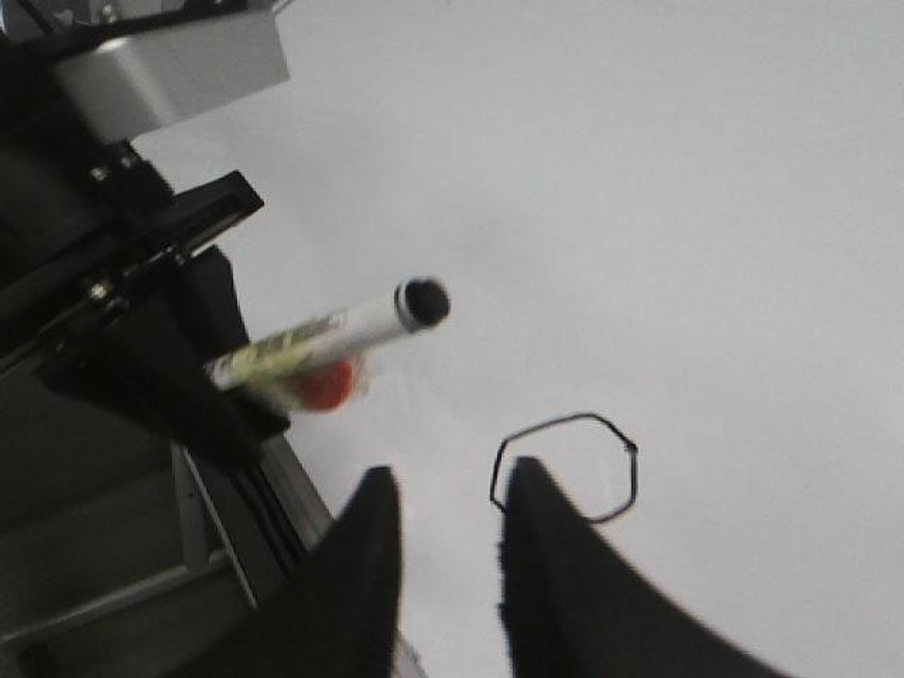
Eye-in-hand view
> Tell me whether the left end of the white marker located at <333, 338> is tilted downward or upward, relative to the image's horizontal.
down
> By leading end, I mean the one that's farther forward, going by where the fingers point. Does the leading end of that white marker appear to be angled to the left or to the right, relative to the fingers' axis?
left
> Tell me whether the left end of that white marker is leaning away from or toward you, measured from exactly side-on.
away
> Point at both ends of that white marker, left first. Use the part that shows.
<212, 384> and <446, 295>
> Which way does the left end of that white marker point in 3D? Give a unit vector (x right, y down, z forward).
[-0.86, 0.30, 0.41]
